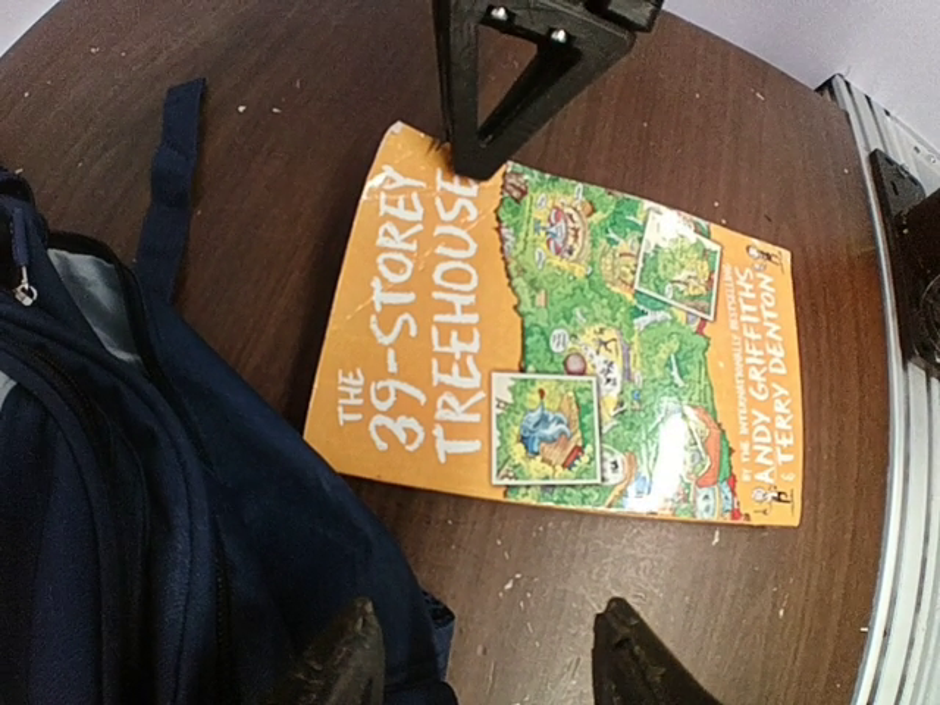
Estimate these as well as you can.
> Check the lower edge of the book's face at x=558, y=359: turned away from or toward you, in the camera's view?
toward me
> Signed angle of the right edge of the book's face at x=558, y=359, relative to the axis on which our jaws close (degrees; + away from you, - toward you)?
9
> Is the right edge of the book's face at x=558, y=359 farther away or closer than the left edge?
farther away
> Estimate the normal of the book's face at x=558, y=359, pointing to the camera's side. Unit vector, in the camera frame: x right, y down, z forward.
x=0.13, y=-0.30, z=-0.95
